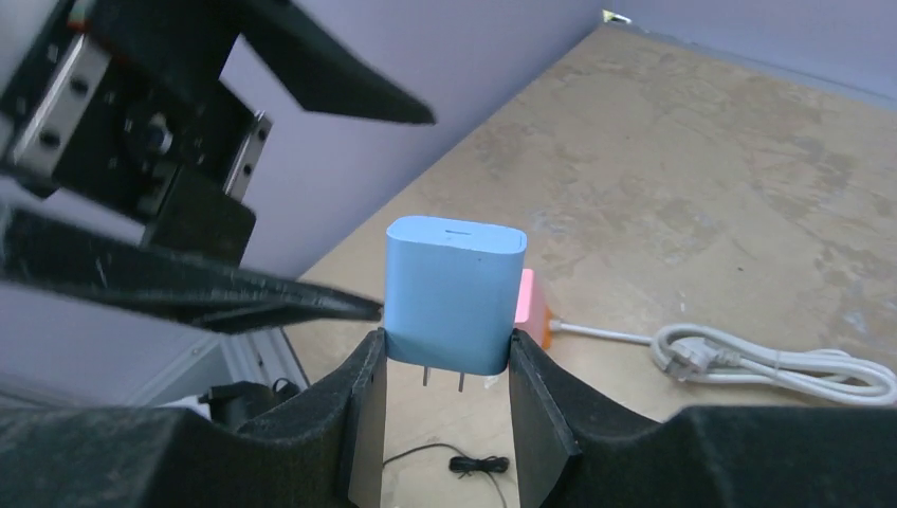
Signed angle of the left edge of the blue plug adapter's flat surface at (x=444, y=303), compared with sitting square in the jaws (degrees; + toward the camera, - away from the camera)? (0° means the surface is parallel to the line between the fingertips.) -7
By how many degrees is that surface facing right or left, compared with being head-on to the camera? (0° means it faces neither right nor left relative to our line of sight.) 9° left
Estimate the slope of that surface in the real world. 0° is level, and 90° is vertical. 53°
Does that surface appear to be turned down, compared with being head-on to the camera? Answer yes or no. yes
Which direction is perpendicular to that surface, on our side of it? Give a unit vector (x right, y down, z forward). x=-0.14, y=0.30, z=-0.94
